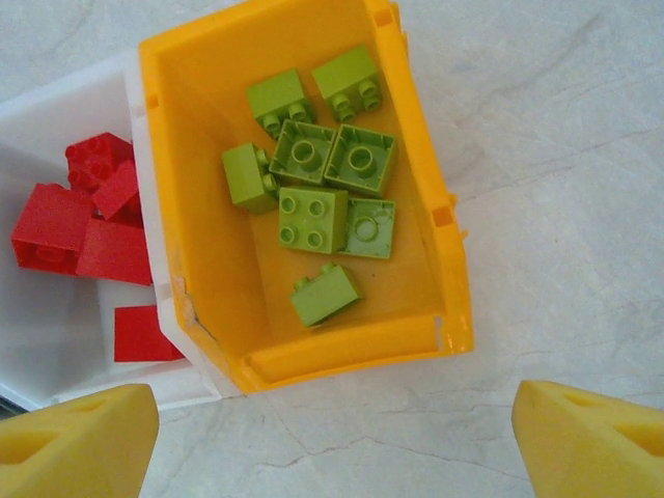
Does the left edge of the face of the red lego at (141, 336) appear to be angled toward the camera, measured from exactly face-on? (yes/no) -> No
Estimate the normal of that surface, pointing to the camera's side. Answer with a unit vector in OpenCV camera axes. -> [-0.23, -0.09, -0.97]
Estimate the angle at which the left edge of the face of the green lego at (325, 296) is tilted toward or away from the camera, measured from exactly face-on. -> 13° away from the camera
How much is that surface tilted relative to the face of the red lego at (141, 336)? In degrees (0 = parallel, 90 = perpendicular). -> 2°
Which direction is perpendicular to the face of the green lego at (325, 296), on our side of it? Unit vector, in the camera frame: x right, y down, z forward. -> [-0.21, -0.12, -0.97]
